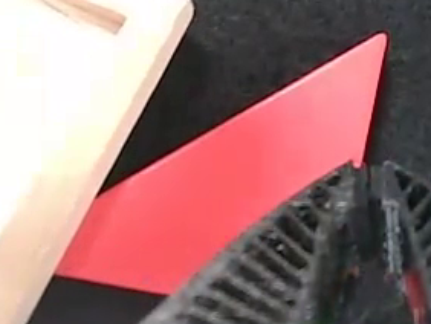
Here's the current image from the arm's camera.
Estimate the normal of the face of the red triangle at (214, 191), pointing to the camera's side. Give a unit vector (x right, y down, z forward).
[-0.05, -0.19, -0.98]
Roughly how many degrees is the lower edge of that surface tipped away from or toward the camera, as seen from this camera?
Toward by 9 degrees
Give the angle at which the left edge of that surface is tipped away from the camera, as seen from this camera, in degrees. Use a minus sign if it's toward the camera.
3
